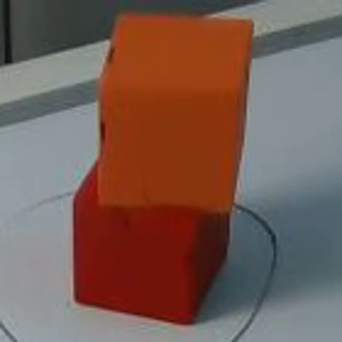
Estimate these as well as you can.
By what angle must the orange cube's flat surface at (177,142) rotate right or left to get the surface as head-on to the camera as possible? Turn it right by 11°
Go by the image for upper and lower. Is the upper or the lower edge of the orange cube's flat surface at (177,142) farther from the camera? The lower edge
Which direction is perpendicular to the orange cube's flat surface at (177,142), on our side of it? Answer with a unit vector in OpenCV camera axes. [-0.17, 0.51, -0.84]
